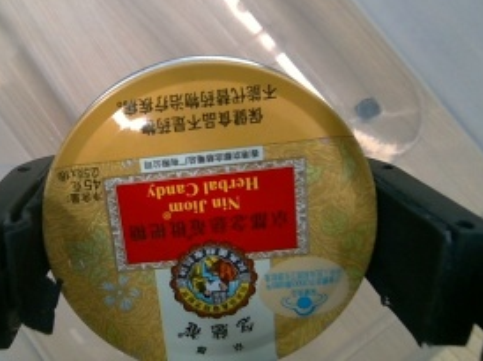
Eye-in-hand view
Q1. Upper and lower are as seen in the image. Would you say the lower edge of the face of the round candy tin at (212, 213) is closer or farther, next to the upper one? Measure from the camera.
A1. farther

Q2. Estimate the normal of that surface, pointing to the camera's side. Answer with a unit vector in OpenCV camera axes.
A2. x=0.19, y=0.24, z=-0.95

